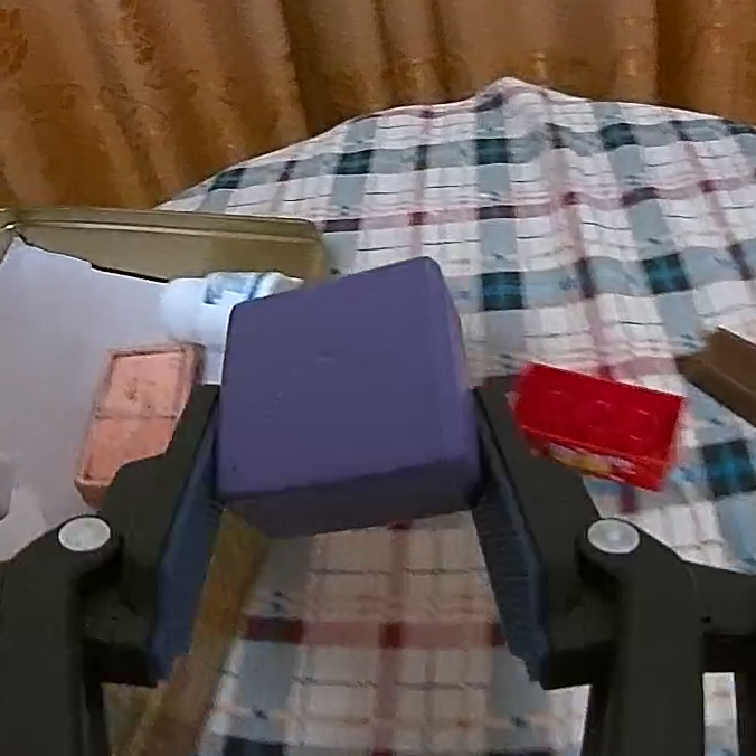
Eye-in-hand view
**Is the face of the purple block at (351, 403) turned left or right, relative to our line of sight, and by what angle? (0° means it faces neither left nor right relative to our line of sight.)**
left by 18 degrees

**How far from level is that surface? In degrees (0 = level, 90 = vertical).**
9 degrees

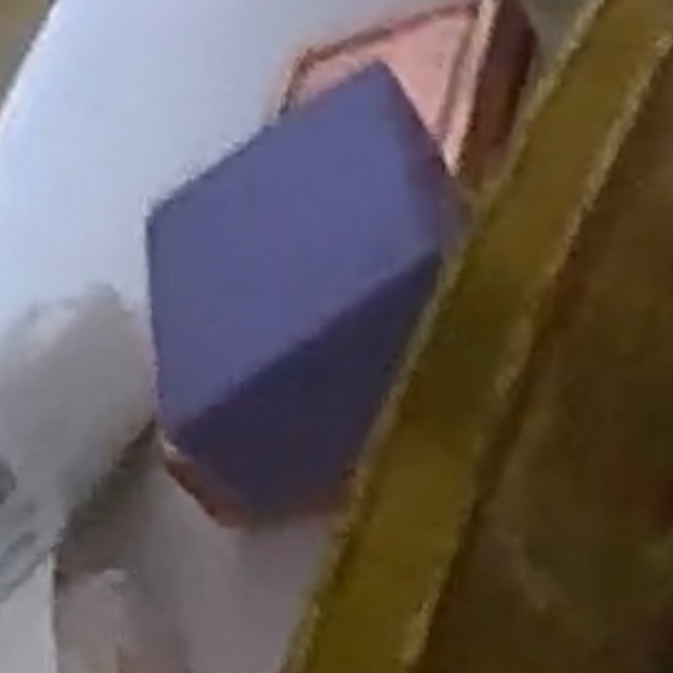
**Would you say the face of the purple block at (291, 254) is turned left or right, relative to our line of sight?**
left

